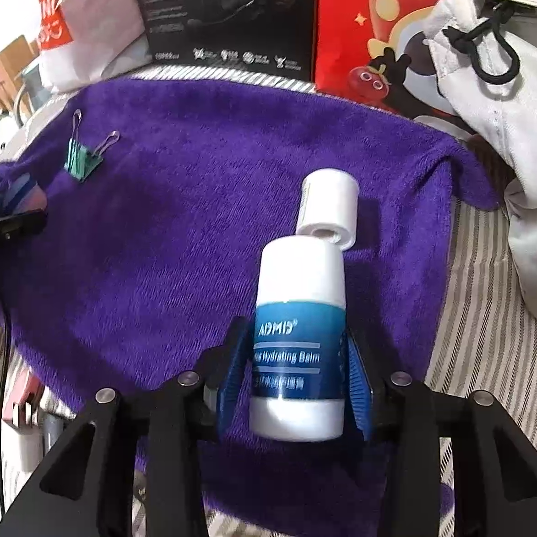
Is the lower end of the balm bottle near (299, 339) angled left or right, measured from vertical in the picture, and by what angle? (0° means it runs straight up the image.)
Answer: left by 2 degrees
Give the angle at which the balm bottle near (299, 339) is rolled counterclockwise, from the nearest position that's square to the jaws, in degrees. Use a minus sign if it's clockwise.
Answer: -2
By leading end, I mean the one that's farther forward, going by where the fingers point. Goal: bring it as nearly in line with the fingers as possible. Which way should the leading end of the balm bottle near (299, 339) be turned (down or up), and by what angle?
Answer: turn it down by 49 degrees
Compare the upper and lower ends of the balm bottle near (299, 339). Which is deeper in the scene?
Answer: the upper end
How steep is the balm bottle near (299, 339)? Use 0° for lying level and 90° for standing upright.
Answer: 0 degrees
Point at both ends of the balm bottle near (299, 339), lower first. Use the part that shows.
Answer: (296, 441) and (302, 236)
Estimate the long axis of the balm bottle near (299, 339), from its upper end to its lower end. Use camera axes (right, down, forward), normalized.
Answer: [-0.07, 0.92, -0.38]
